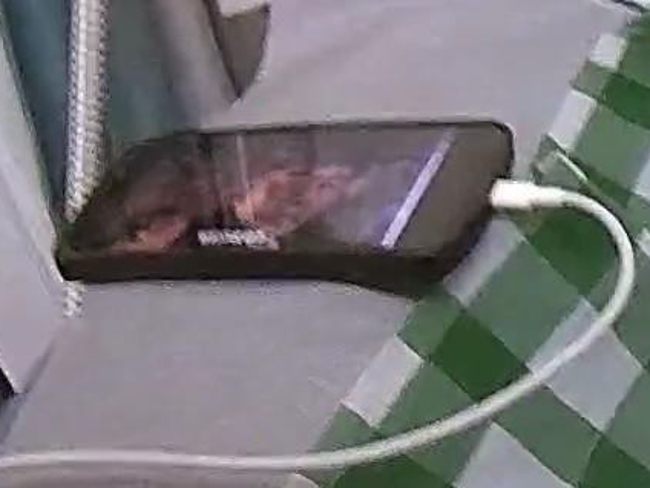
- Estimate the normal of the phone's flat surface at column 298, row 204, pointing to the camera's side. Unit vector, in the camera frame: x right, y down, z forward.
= [-0.25, -0.79, -0.56]
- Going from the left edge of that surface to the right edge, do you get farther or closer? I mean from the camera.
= closer
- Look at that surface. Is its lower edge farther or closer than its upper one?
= closer
